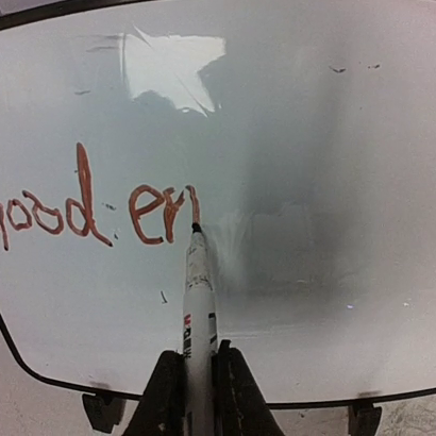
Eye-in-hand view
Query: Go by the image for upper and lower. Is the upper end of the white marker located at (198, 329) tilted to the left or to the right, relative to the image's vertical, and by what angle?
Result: Left by 1°
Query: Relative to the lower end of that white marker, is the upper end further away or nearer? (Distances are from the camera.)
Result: Further away
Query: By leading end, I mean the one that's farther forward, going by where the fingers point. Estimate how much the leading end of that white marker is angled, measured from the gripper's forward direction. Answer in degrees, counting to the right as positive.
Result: -1
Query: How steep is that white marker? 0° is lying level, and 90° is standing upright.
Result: 30°
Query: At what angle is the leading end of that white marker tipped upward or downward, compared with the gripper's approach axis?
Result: Down by 4°
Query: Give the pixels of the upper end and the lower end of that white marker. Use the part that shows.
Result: (196, 223) and (200, 435)
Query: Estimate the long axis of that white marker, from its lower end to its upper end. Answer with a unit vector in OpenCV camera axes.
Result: [-0.06, -0.47, 0.88]
